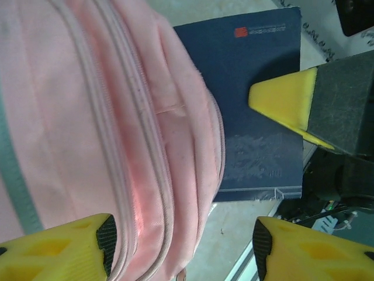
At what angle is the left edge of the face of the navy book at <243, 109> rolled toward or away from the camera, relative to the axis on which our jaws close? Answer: 8 deg away from the camera
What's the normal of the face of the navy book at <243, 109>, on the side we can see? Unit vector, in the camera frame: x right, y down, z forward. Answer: (-0.14, 0.20, -0.97)
